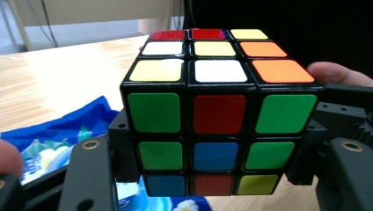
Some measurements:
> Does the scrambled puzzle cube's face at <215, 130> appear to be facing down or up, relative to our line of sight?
Down.
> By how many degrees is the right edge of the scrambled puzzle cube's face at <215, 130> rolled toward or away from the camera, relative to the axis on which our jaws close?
Toward by 3 deg.
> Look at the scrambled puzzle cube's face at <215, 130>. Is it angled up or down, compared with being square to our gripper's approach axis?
Down.
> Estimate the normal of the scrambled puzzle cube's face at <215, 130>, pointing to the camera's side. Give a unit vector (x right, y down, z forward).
[-0.05, 0.53, -0.85]
